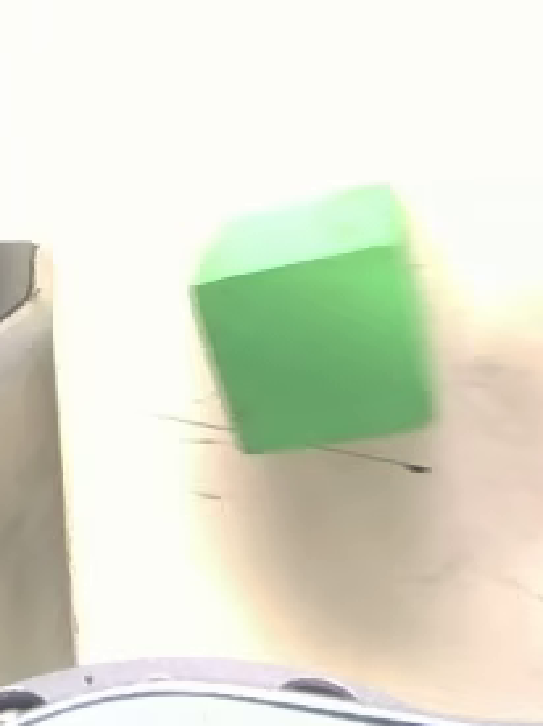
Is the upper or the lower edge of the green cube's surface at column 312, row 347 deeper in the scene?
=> lower
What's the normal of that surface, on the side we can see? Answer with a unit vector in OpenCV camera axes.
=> [-0.04, 0.46, -0.89]
